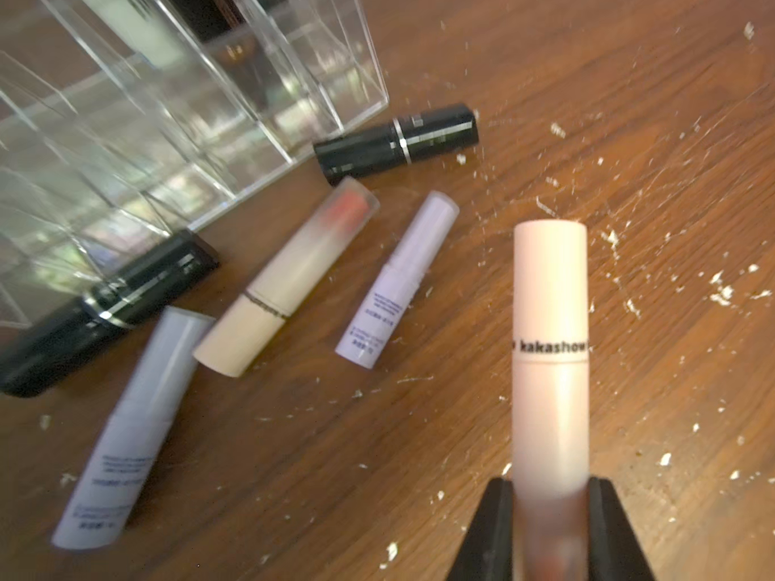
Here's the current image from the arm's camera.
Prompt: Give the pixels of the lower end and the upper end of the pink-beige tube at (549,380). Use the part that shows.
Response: (548,580) and (549,220)

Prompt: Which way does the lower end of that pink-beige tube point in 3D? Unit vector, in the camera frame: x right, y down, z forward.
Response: (-0.02, 1.00, -0.01)

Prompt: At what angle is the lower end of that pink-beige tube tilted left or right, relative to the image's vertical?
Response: 0 degrees

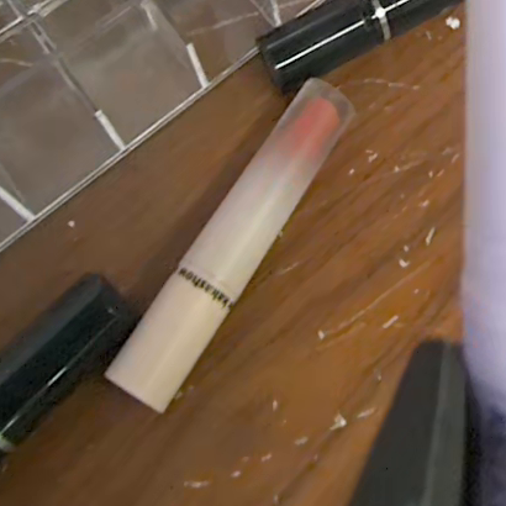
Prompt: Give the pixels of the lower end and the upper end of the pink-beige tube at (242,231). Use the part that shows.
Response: (133,397) and (336,90)

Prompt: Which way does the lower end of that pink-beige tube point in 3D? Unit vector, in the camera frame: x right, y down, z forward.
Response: (-0.56, 0.82, -0.12)

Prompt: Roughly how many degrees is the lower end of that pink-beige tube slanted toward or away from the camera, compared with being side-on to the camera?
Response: toward by 8 degrees

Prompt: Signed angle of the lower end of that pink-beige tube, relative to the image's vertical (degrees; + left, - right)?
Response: 33

